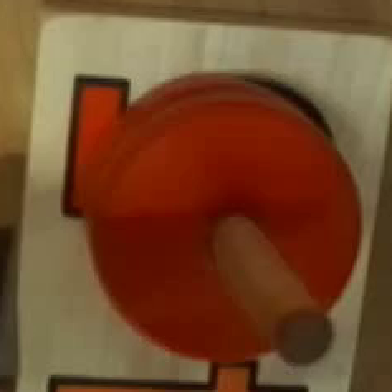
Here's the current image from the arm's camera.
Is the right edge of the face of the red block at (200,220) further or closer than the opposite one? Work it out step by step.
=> Normal (right, down, forward): x=0.13, y=0.30, z=-0.94
Result: further
